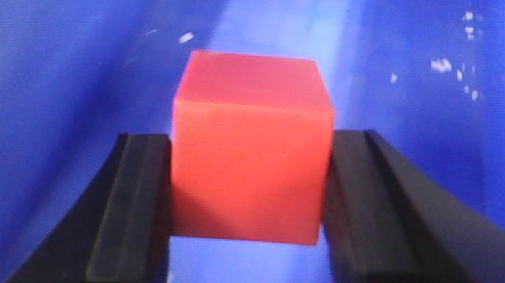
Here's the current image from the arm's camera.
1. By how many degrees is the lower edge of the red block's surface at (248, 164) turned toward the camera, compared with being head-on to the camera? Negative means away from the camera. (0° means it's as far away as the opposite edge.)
-32
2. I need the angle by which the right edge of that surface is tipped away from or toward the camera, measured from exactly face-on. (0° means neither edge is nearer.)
4° away from the camera
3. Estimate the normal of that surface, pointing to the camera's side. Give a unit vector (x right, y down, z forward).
x=0.06, y=0.49, z=-0.87
